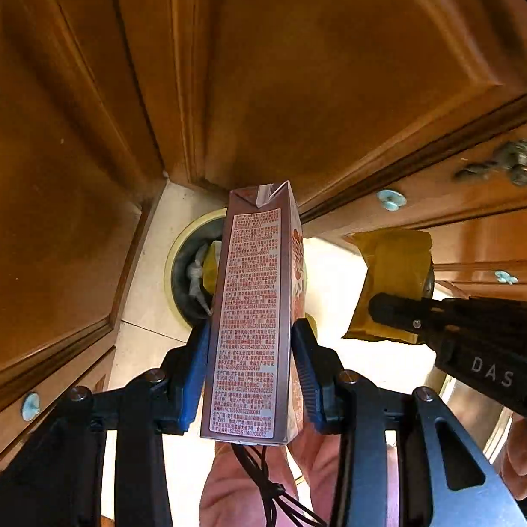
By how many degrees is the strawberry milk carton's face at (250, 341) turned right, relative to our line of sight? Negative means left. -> -18
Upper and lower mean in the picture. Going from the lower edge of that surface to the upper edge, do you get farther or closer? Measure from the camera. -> farther
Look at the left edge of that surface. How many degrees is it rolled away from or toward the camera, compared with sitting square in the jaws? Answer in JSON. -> {"direction": "away", "degrees": 19}
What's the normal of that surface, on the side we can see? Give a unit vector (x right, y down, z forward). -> (-0.26, -0.46, -0.85)
